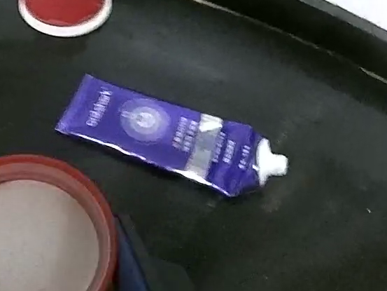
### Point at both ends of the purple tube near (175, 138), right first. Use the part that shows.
(283, 179) and (65, 98)

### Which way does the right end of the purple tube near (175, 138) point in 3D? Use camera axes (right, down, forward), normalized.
(0.94, 0.34, -0.01)

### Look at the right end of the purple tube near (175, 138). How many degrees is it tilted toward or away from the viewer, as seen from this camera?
3° toward

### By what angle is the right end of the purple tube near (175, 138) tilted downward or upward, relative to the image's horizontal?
20° down

